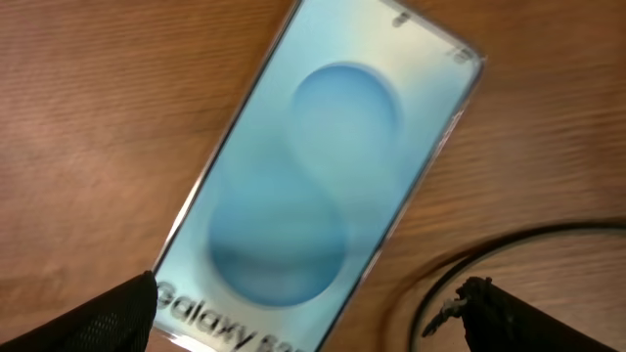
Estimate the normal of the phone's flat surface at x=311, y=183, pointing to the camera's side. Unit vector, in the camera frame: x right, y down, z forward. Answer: [0.06, 0.09, -0.99]
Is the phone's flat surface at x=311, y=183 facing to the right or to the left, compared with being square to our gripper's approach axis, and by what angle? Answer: Right by 3 degrees
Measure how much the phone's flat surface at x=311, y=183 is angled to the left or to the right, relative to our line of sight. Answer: Right by 3 degrees
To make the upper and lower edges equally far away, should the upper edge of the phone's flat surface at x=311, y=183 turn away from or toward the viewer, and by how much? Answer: Turn it away from the viewer by 6 degrees
